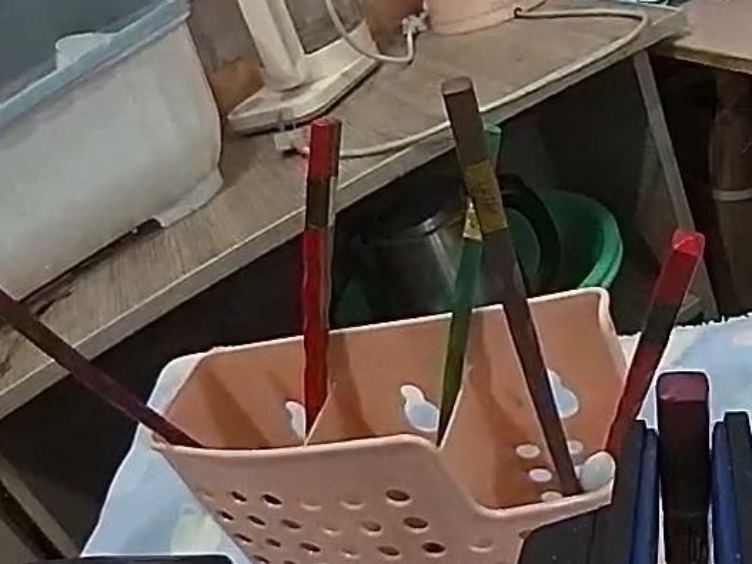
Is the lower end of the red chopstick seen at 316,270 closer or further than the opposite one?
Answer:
Further
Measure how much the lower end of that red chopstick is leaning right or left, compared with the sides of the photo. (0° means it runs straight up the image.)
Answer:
Left by 1 degree
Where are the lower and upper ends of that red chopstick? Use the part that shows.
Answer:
316,424 and 323,115
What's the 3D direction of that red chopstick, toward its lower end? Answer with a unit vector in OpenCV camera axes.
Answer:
x=-0.05, y=0.91, z=0.40
